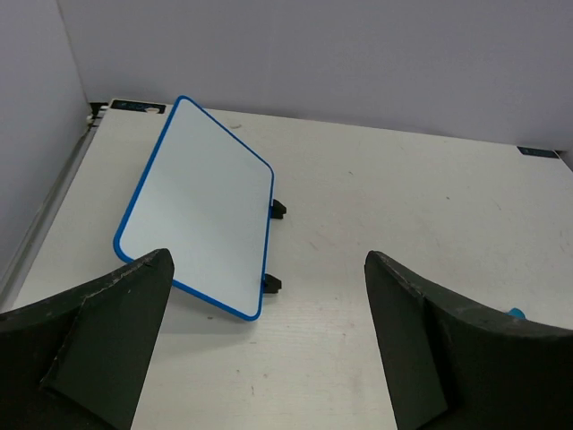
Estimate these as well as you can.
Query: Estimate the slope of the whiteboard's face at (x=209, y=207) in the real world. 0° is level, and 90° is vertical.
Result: 39°
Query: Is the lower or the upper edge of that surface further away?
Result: The upper edge
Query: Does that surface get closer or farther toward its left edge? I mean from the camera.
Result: Closer
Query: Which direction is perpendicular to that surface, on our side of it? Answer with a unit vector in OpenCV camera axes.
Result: (0.75, -0.39, -0.54)
